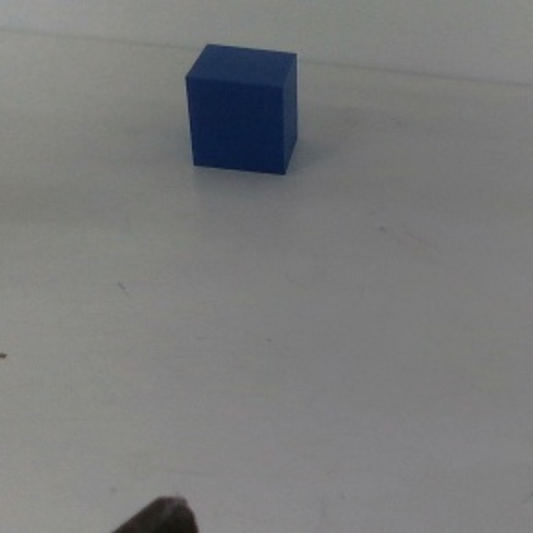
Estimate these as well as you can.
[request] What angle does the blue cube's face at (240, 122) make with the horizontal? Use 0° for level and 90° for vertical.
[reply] 84°
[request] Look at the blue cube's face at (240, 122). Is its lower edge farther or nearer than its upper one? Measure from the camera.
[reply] Farther
